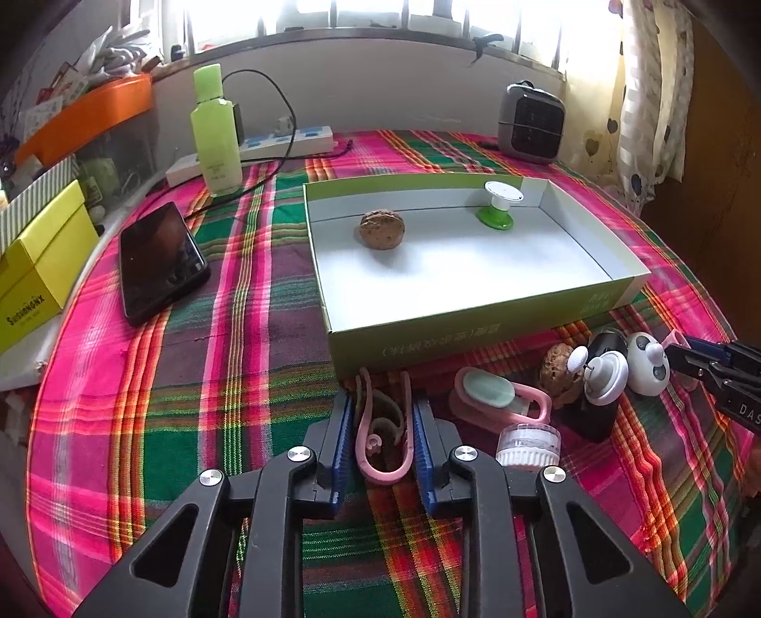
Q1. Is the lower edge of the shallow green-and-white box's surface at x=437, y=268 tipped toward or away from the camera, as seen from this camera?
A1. toward

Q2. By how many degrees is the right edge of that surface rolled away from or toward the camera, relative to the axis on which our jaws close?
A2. away by 1 deg

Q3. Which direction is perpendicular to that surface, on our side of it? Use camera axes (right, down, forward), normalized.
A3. x=0.03, y=-0.66, z=-0.75

